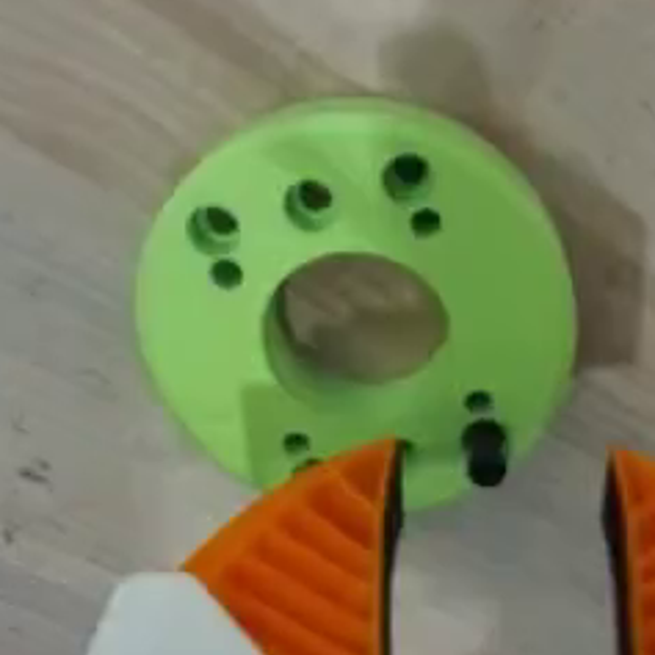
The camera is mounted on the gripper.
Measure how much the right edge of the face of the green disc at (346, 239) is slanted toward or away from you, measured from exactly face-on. 6 degrees toward.
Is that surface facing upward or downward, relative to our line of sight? Down.
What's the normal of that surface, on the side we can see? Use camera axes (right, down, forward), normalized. x=-0.11, y=0.40, z=-0.91
